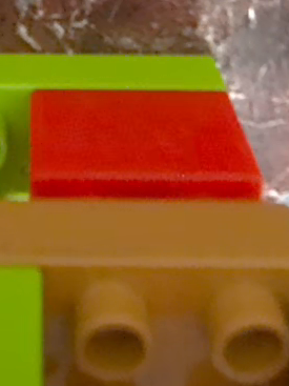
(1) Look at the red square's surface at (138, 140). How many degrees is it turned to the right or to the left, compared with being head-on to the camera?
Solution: Right by 7 degrees.
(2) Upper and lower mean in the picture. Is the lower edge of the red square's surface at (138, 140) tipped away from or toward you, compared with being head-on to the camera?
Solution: Toward.
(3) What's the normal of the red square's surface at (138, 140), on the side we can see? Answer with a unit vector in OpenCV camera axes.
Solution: [0.08, -0.70, -0.71]
